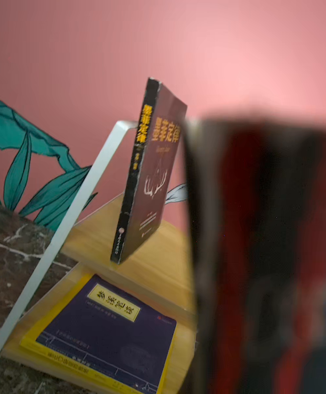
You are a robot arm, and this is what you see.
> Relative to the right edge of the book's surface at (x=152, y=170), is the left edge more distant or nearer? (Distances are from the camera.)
Nearer
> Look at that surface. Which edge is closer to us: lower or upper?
The upper edge
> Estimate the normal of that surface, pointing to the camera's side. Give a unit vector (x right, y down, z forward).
x=0.91, y=0.31, z=-0.26
